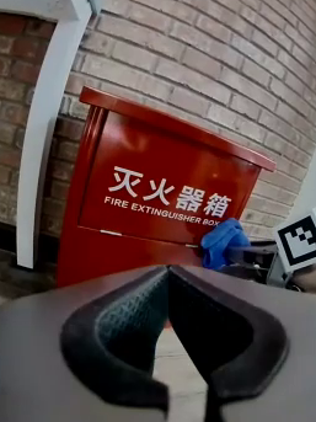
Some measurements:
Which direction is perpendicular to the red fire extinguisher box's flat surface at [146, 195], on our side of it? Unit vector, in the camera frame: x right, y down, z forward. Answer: (0.16, 0.47, -0.87)
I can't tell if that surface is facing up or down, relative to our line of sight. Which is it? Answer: down
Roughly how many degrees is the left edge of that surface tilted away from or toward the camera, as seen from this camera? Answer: toward by 7°
